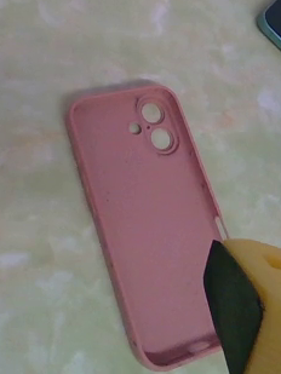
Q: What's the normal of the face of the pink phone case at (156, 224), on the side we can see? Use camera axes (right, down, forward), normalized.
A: (0.41, -0.26, -0.87)
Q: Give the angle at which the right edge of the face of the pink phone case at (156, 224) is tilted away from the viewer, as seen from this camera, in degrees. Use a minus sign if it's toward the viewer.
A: 27
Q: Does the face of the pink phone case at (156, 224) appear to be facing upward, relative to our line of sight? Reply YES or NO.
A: YES
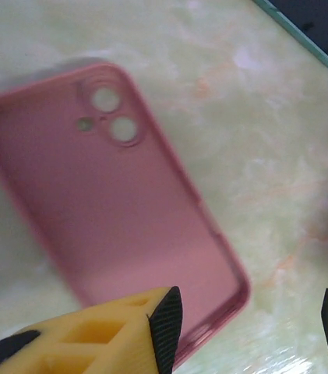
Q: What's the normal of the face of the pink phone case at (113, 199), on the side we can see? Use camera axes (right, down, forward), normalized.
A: (0.21, -0.19, -0.96)
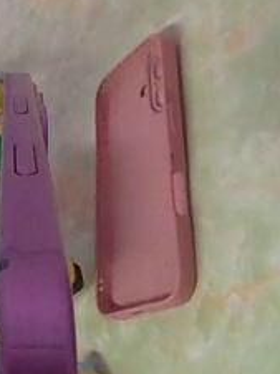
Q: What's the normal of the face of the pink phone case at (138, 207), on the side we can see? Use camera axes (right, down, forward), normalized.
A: (-0.82, -0.18, -0.55)
